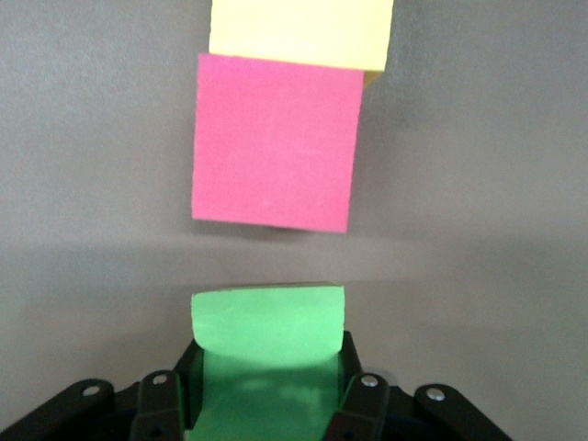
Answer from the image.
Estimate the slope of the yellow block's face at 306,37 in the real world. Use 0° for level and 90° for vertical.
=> 1°
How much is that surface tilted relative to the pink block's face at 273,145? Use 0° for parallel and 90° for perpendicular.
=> 2°
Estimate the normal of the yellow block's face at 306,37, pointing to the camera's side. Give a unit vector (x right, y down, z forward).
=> [-0.02, 0.17, -0.98]
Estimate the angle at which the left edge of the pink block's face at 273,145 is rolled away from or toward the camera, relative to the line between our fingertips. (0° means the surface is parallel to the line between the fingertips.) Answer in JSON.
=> {"direction": "none", "degrees": 0}
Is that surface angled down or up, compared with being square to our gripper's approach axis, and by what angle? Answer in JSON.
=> {"direction": "down", "degrees": 4}
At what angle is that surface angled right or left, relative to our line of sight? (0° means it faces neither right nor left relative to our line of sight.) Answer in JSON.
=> {"direction": "left", "degrees": 3}
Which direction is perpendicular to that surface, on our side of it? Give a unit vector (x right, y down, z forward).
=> [0.00, 0.14, -0.99]
